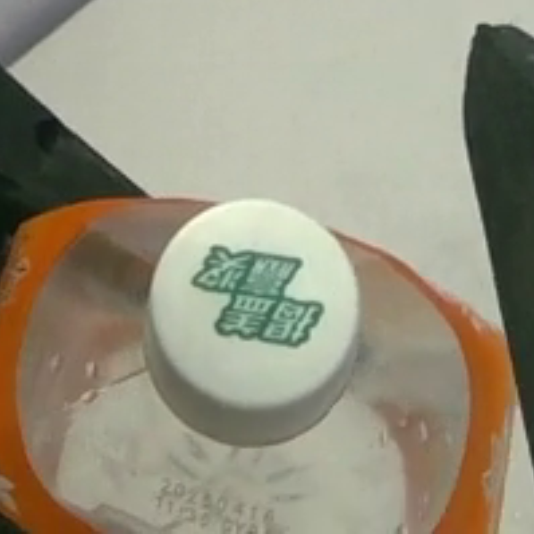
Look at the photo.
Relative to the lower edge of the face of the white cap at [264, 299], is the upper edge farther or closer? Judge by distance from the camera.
Farther.
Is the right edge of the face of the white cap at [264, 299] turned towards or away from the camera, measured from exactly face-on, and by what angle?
4° towards.
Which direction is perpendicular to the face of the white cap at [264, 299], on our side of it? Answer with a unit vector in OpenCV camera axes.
(-0.07, -0.33, -0.94)
